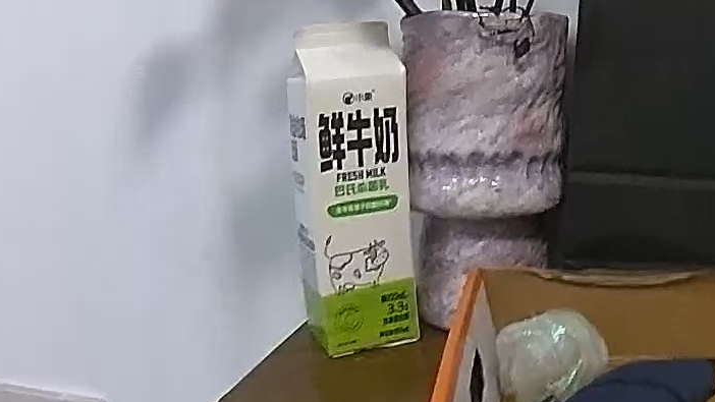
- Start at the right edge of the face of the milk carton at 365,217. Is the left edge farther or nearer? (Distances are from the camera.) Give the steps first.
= Normal (right, down, forward): (0.27, 0.15, -0.95)
Result: Nearer.
